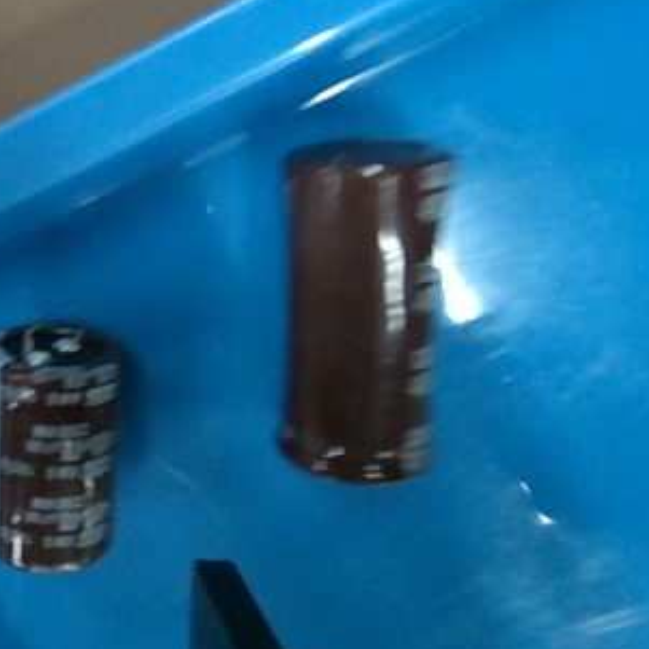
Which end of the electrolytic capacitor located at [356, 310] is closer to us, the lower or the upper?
Upper.
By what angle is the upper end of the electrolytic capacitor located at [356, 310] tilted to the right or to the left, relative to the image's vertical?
0 deg.
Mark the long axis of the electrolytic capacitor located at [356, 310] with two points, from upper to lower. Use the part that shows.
[356, 140] and [356, 482]
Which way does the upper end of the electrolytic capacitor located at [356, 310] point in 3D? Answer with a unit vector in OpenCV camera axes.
(0.00, -0.94, -0.35)
